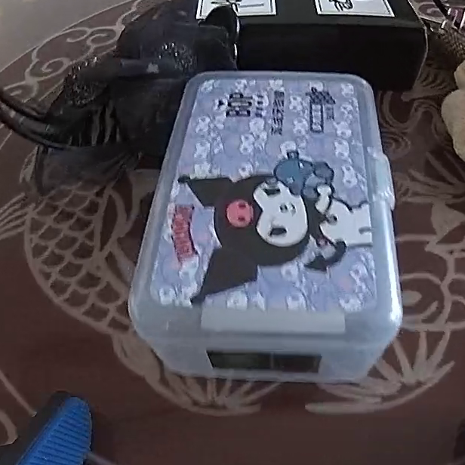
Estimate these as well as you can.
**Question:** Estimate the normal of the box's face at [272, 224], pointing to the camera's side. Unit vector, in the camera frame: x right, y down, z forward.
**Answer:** [-0.07, -0.56, -0.83]

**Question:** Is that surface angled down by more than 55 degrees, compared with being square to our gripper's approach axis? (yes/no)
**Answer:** No.

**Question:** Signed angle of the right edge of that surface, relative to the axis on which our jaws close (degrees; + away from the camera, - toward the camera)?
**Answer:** 0

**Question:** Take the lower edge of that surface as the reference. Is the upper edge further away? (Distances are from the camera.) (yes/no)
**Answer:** Yes.

